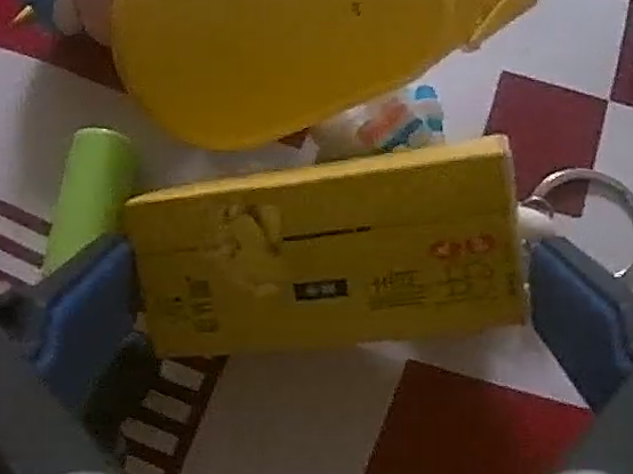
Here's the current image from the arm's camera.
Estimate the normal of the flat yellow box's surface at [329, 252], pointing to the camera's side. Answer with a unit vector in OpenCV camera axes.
[-0.20, 0.32, -0.93]
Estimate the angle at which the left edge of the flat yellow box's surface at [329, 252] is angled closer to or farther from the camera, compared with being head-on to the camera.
Farther by 11°.
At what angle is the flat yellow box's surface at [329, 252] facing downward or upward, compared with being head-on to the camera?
Down by 20°.
